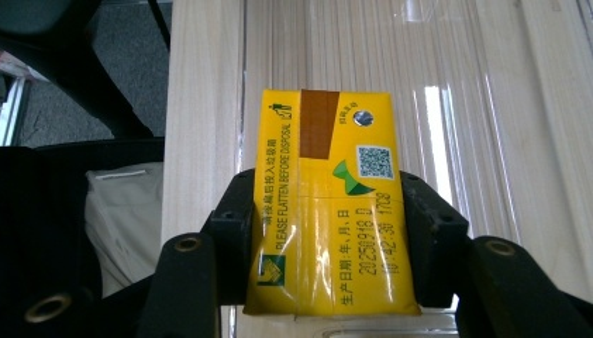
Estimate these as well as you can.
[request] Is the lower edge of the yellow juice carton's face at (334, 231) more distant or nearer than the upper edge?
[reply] Nearer.
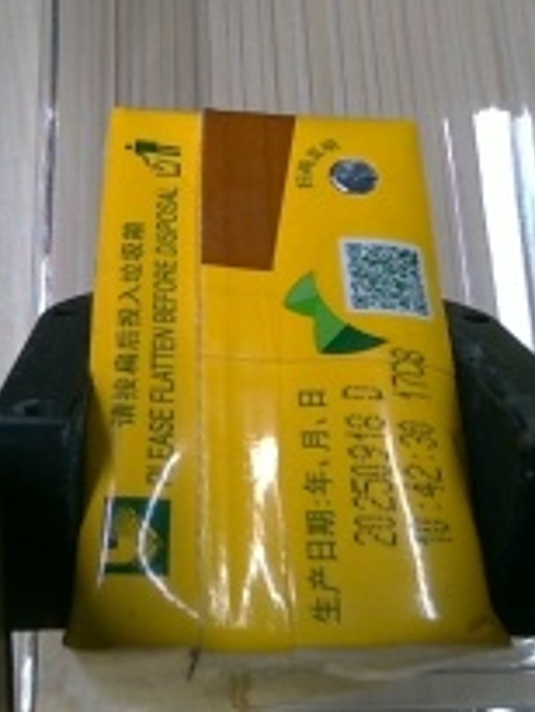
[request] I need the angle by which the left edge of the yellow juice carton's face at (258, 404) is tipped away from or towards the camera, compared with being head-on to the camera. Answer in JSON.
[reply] {"direction": "towards", "degrees": 7}
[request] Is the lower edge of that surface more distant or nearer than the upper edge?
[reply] Nearer.
